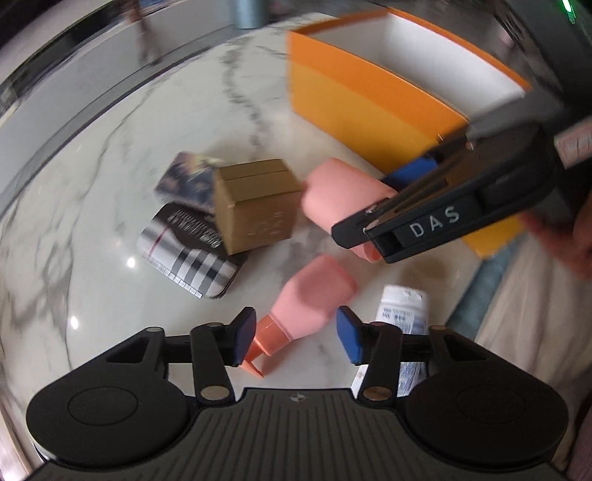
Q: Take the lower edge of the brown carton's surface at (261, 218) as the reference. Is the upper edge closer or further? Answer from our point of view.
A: Closer.
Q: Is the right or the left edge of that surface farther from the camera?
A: The right edge.
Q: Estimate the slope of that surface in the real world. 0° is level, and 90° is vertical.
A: 78°.
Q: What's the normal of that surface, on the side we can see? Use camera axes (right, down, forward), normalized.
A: [0.37, 0.72, -0.59]
